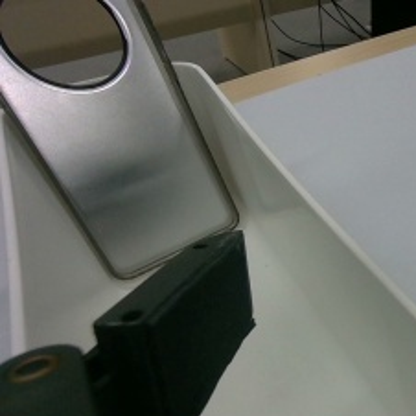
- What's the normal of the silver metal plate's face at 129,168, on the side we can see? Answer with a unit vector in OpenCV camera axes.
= (0.21, 0.17, -0.96)
